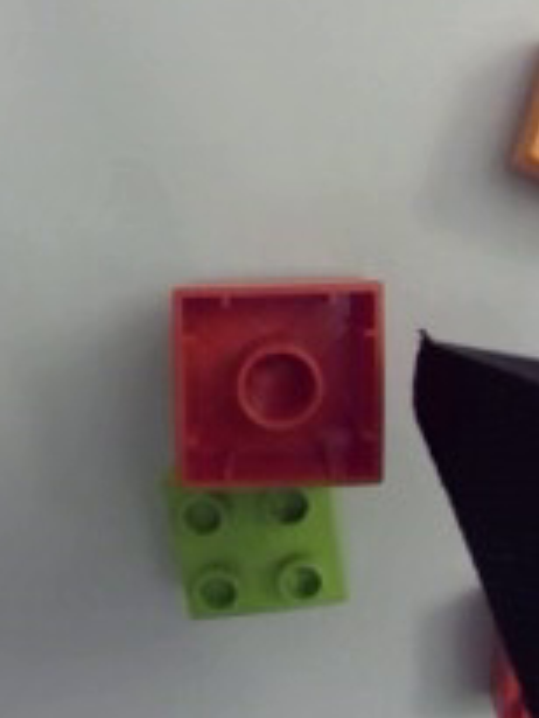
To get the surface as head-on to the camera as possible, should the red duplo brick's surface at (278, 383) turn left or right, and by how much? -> Turn it 3° left
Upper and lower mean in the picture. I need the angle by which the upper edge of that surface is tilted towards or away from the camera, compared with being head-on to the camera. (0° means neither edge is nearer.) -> 9° towards the camera
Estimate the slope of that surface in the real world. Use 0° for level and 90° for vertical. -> 9°
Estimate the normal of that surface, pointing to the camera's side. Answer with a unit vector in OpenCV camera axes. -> (0.05, 0.12, -0.99)
